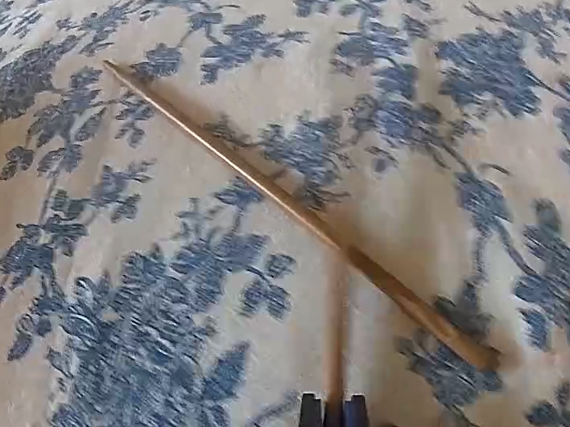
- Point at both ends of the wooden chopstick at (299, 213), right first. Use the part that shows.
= (493, 371) and (102, 62)
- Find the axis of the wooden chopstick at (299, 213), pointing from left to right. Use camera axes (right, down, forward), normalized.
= [0.70, 0.57, -0.43]
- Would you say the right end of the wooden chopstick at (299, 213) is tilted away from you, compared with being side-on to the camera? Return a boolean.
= False
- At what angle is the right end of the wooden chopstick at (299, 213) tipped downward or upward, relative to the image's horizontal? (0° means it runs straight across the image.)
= Down by 38°
